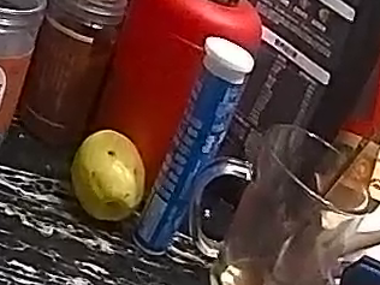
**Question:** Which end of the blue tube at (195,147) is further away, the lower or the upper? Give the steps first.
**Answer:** Ends: upper (235,40); lower (147,251)
Axis, lower to upper (right, down, forward): [0.39, -0.83, -0.40]
Result: Lower.

